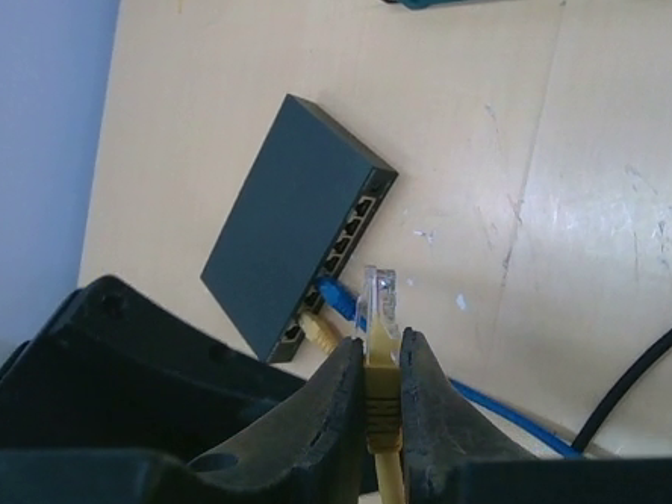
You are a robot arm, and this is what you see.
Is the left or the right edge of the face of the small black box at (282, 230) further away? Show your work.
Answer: Normal (right, down, forward): (-0.70, -0.07, -0.71)
Result: left
